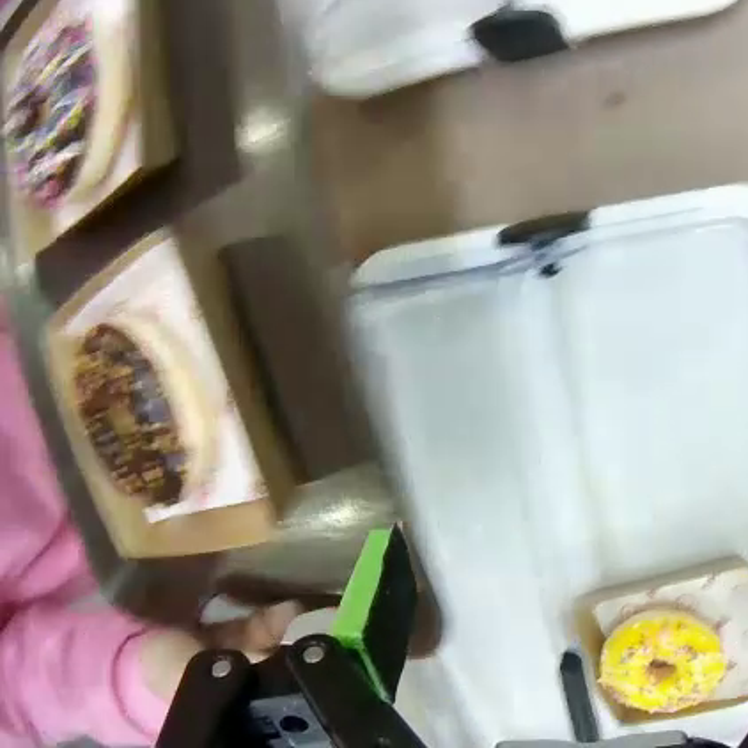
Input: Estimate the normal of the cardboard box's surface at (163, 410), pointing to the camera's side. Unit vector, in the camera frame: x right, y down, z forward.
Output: x=-0.47, y=0.27, z=-0.84
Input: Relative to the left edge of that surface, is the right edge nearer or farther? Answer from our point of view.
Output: Nearer
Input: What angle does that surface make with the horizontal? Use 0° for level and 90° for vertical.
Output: 2 degrees
